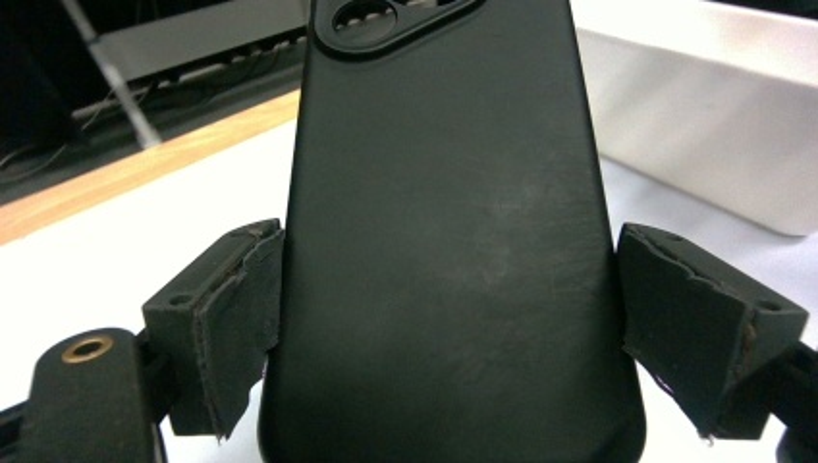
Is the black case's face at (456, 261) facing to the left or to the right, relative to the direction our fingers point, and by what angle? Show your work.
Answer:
Normal (right, down, forward): (0.00, -0.30, -0.95)
Fingers: (0.00, -0.30, 0.95)
Result: 0°
